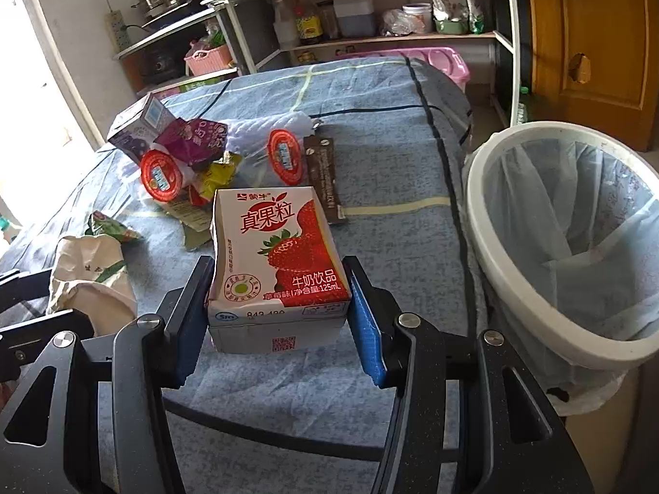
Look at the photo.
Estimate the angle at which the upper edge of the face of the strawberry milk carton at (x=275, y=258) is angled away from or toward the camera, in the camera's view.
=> 40° away
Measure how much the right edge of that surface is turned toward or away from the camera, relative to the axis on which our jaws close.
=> 0°
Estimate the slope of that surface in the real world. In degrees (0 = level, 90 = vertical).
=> 17°
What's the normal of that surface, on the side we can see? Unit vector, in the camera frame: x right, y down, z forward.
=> (0.12, -0.67, -0.73)
